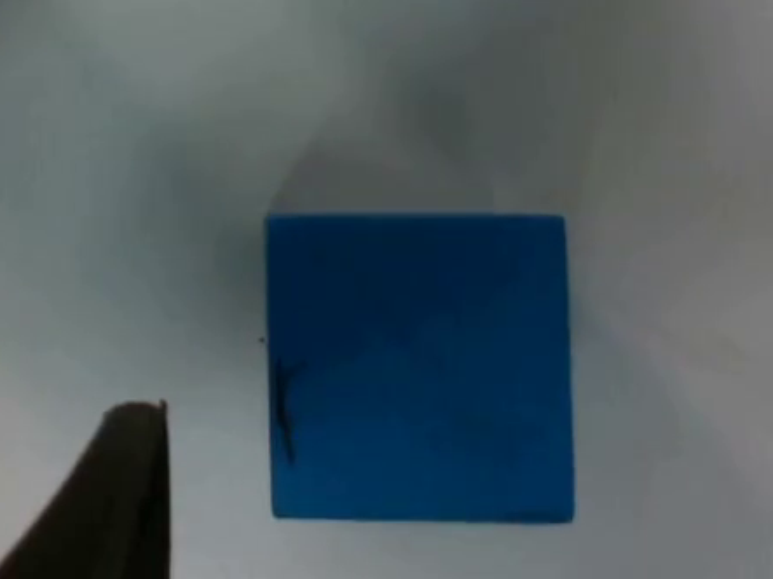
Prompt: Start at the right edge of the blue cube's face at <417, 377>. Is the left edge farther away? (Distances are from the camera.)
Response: No

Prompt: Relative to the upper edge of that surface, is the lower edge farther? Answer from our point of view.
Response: Yes

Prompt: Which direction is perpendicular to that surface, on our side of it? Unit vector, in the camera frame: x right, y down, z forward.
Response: x=0.12, y=0.07, z=-0.99

